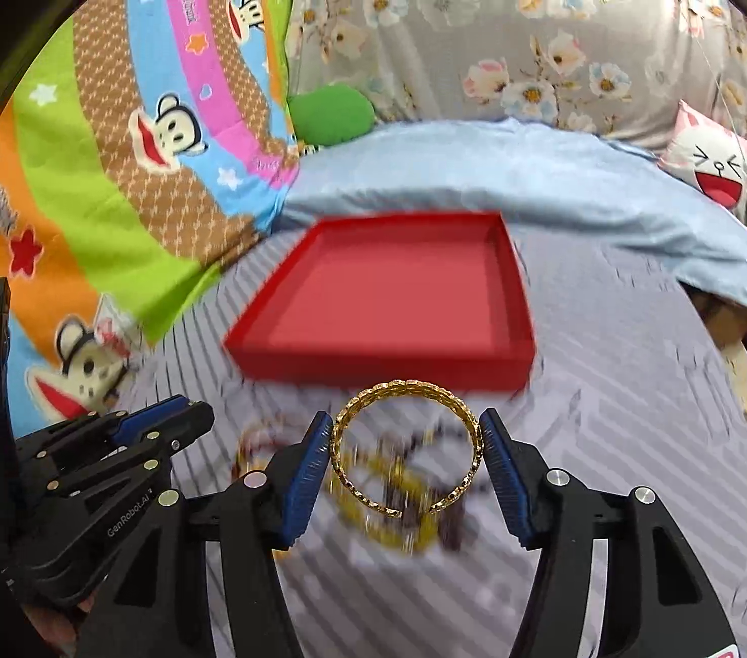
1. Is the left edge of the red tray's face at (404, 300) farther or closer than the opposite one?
Farther
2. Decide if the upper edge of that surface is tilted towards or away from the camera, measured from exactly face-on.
Away
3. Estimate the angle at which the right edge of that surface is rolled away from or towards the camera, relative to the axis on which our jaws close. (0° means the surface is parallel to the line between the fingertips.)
Towards by 6°
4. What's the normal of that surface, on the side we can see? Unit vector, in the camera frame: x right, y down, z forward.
(-0.18, -0.73, -0.66)
